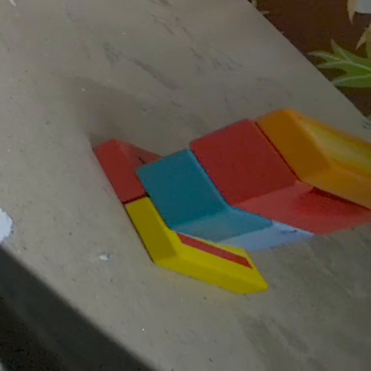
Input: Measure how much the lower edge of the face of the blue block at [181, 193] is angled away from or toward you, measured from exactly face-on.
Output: toward by 8 deg
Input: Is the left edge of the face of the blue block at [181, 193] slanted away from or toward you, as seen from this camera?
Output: away
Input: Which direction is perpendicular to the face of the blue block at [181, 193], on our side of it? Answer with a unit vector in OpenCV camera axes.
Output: (-0.53, -0.12, -0.84)
